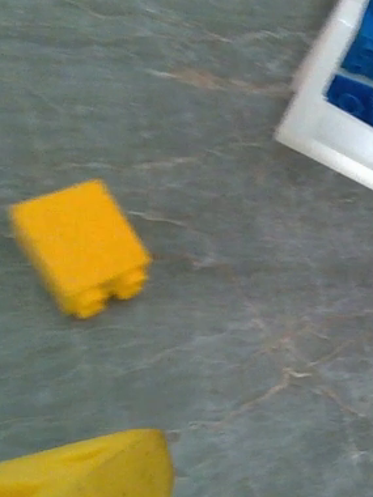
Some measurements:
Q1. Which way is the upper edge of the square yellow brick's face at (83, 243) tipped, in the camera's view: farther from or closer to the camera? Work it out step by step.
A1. Normal (right, down, forward): (0.17, -0.34, -0.92)
Result: farther from the camera

